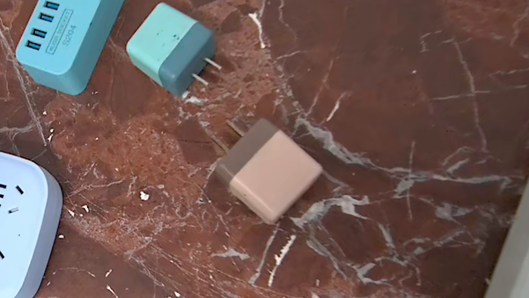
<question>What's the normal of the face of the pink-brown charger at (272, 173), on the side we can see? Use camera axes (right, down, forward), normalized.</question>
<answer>x=0.07, y=-0.27, z=-0.96</answer>
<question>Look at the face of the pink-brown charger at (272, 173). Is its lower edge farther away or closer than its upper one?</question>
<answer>Closer</answer>
